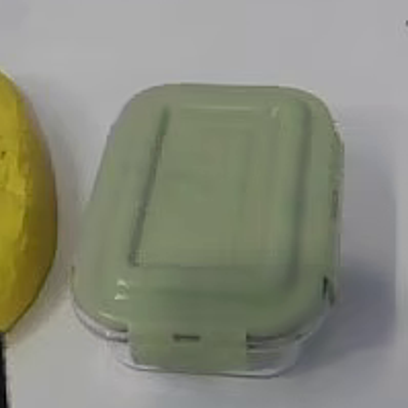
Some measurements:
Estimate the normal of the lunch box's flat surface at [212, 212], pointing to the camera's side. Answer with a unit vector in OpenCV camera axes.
(-0.07, -0.68, -0.73)

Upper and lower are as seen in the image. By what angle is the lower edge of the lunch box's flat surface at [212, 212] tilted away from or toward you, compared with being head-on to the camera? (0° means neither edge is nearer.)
42° toward

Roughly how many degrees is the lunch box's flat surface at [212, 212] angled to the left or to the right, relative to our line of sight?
5° left

